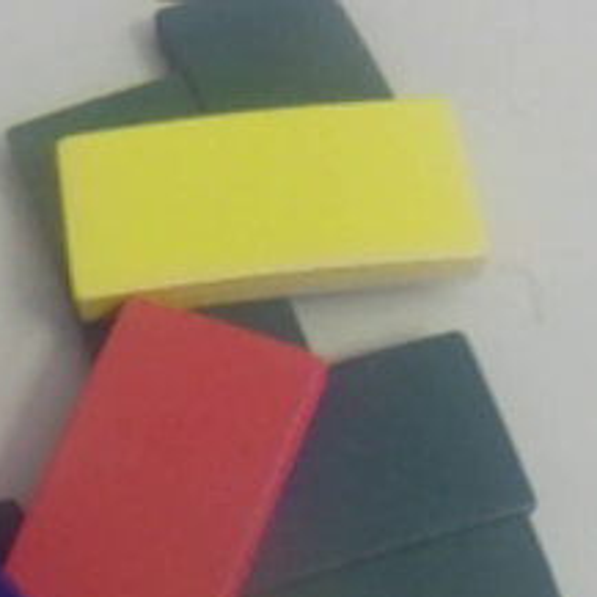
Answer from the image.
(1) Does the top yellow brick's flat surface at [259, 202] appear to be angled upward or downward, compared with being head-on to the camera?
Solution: Up
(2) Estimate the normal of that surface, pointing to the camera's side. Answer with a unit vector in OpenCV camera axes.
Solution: [0.02, -0.45, -0.89]
